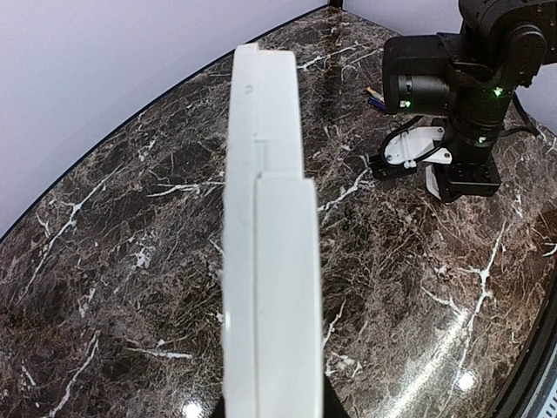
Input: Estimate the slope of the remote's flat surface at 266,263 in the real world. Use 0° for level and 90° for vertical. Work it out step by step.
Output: Normal (right, down, forward): [0.00, -0.30, -0.96]
Up: [-0.04, -0.47, -0.88]
Result: 11 degrees.
